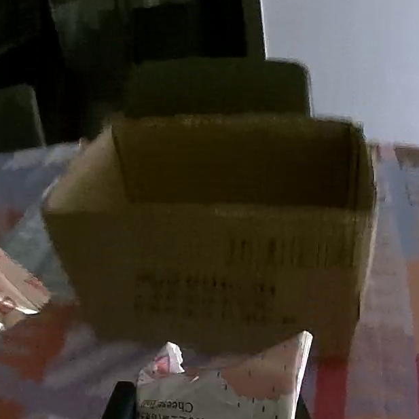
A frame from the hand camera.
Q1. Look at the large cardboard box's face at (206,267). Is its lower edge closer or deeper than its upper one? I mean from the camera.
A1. Deeper

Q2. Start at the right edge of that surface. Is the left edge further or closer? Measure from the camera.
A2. Further

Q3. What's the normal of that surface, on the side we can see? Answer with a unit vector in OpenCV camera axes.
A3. (-0.22, 0.58, -0.78)

